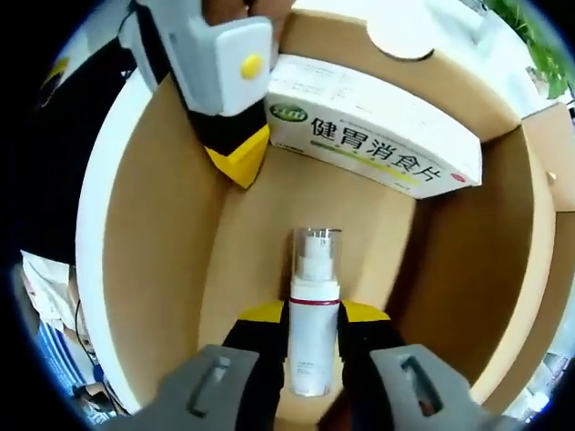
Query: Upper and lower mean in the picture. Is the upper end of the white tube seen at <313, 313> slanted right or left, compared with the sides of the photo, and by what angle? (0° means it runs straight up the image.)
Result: 3° right.
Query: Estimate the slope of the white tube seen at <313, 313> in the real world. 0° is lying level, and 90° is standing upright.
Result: 5°.
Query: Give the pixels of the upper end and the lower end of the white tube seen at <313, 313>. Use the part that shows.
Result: <317, 228> and <307, 396>
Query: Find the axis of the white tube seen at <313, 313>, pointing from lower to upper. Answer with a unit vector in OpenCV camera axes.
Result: [0.06, -0.99, 0.16]
